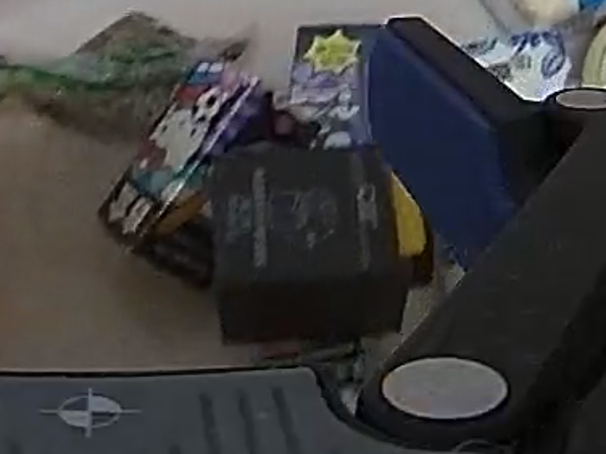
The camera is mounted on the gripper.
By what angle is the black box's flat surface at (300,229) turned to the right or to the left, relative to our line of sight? 1° left.
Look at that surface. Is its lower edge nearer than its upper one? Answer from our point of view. Yes.
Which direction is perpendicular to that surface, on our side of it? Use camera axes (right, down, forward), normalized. (-0.01, -0.49, -0.87)
